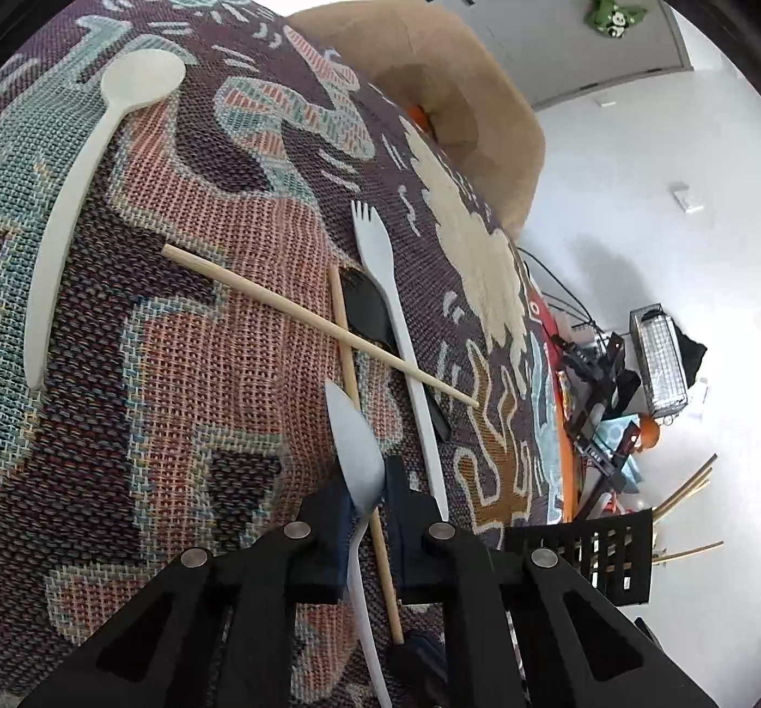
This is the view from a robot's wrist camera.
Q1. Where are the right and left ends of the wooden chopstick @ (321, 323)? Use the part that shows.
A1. (478, 406) and (163, 247)

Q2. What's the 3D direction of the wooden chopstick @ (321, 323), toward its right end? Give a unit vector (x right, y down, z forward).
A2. x=0.68, y=0.36, z=0.64

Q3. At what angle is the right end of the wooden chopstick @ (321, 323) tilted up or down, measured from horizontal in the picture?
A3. down by 27 degrees

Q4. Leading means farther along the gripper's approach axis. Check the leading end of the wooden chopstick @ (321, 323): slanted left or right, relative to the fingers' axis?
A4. right

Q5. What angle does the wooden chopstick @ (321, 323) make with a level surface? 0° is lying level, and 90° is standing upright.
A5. 2 degrees

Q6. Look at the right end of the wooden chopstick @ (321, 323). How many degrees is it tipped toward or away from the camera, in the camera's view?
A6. away from the camera by 39 degrees

